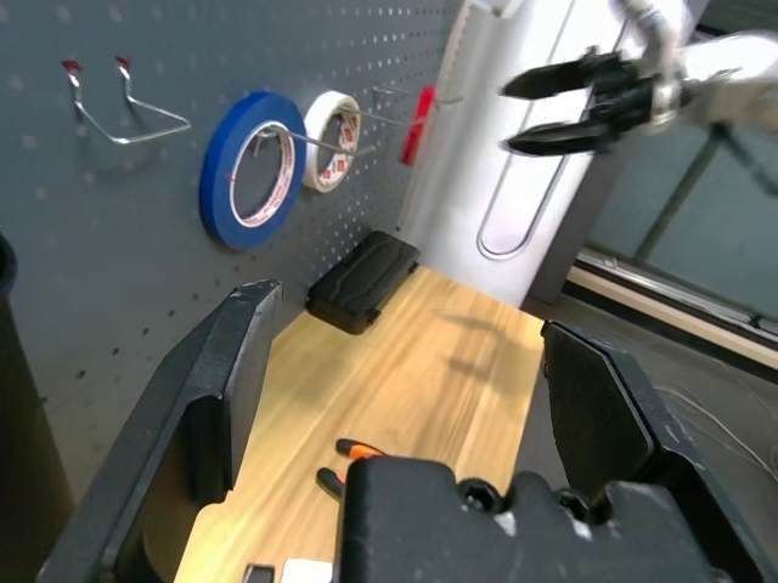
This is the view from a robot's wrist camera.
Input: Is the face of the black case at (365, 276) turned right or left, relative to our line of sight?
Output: Right.
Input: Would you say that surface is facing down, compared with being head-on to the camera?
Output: Nope.
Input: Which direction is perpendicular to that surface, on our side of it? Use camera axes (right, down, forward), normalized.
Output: [0.23, -0.78, -0.59]
